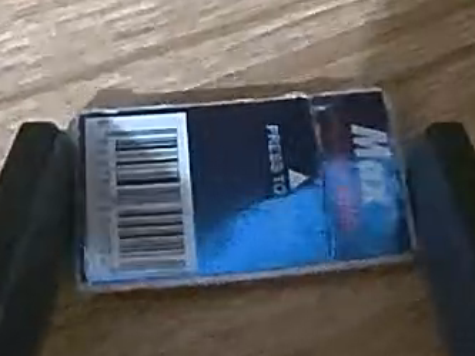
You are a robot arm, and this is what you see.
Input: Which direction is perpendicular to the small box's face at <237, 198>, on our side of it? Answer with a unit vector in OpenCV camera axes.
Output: [0.05, -0.30, -0.95]
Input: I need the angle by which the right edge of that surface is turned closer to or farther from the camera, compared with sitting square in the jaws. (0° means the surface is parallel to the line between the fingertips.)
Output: 2° farther
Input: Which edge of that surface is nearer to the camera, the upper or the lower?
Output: lower
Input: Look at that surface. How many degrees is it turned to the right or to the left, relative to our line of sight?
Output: 3° right
